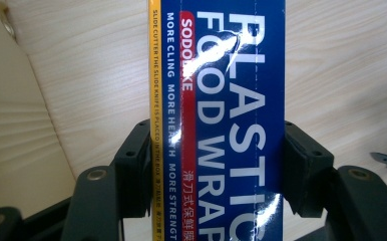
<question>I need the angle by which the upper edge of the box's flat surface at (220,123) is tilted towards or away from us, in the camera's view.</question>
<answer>3 degrees towards.</answer>
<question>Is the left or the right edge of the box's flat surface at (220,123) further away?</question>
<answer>Right.</answer>
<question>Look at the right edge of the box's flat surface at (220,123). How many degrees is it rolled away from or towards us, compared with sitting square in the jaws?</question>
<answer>6 degrees away.</answer>
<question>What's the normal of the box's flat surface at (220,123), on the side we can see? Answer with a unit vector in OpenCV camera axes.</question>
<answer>(0.11, 0.04, -0.99)</answer>
